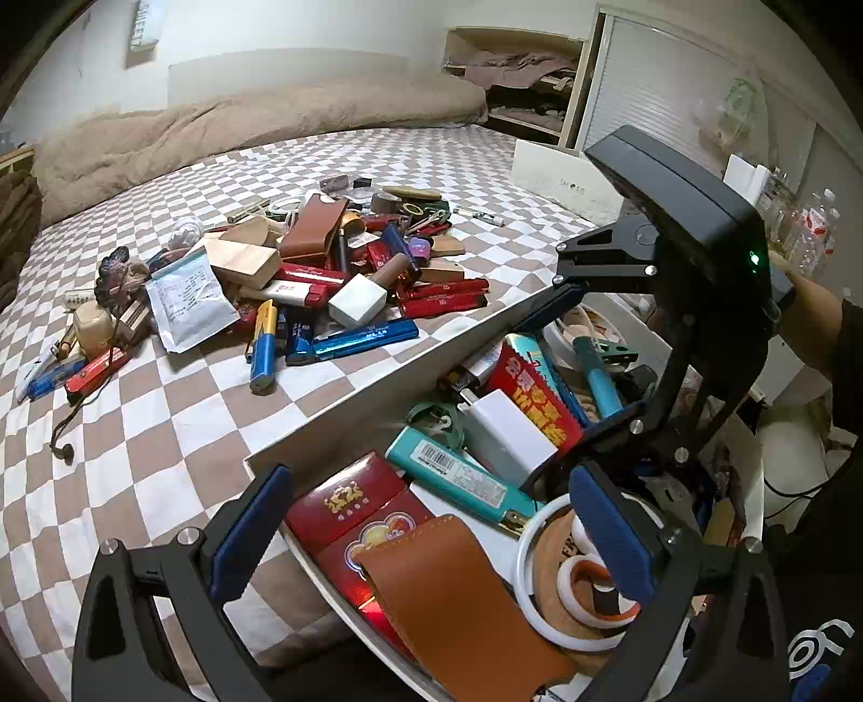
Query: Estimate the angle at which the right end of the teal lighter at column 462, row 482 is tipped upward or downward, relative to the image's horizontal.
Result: 33 deg downward.
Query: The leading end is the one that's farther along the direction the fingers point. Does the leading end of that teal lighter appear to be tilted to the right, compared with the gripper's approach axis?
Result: No.
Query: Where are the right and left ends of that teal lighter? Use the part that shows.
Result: column 530, row 524 and column 395, row 437
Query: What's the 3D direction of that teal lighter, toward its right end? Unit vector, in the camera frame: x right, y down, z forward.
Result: [0.83, 0.51, -0.25]
